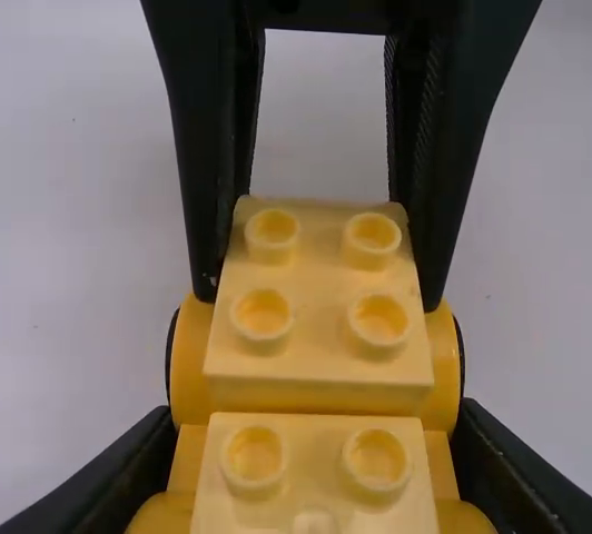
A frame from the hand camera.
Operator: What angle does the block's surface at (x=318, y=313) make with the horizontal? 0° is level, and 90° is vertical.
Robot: 4°
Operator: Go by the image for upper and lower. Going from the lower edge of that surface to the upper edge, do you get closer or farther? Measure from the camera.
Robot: Farther
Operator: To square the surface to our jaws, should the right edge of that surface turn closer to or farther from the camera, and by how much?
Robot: Turn it closer to the camera by 3°
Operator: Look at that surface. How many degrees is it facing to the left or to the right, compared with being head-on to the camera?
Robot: Right by 4°
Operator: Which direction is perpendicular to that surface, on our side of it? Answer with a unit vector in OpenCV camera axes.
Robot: x=0.02, y=-0.60, z=-0.80
